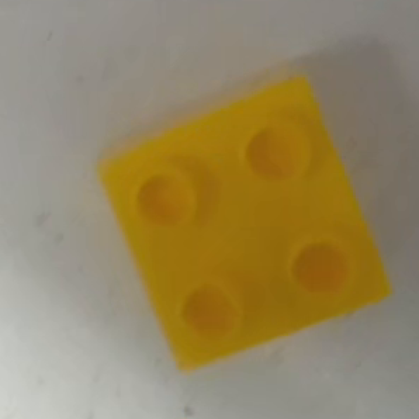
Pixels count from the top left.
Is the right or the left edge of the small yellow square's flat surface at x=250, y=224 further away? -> Right.
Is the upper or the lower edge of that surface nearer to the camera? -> Upper.
